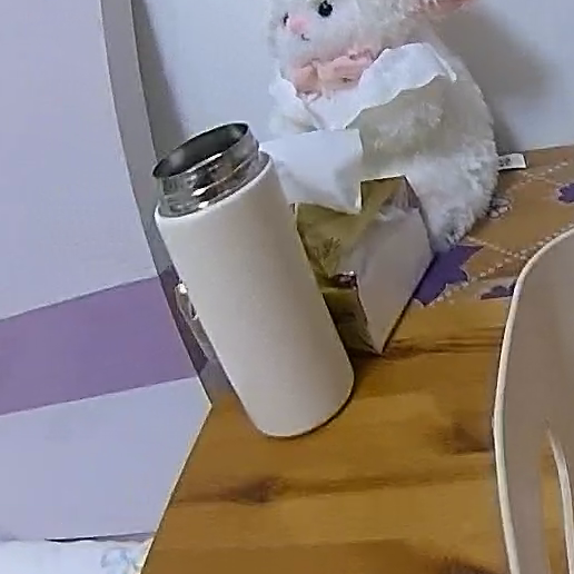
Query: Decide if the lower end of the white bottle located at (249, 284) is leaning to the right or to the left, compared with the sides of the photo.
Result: Right
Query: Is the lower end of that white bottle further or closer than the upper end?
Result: Further
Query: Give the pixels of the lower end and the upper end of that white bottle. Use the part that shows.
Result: (314, 427) and (194, 137)
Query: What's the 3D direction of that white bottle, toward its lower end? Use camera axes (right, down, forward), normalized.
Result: x=0.36, y=0.81, z=0.46
